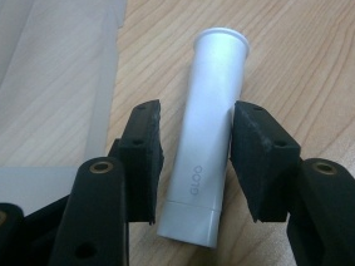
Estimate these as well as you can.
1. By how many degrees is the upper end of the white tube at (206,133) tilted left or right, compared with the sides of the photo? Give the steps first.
Ends: upper (225,28); lower (186,241)
Result: Right by 10 deg.
